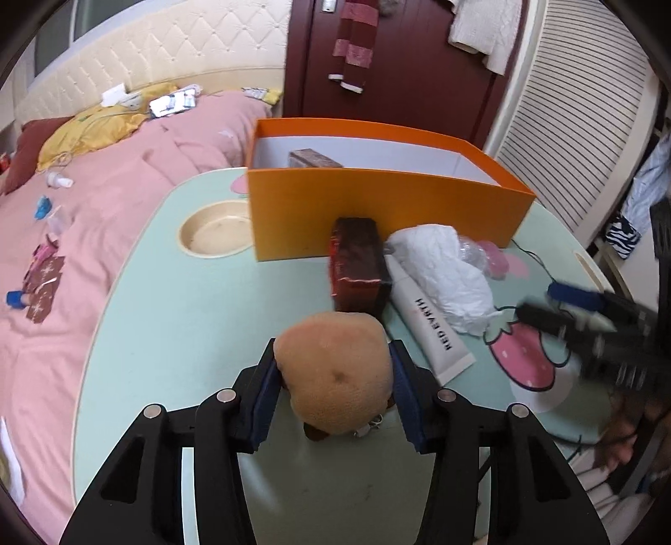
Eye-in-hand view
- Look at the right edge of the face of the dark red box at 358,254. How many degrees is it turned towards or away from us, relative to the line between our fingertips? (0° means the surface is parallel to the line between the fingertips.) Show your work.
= Normal (right, down, forward): [0.06, -0.69, -0.72]
Line between the fingertips: [1.00, 0.01, 0.02]
Result: away by 2°
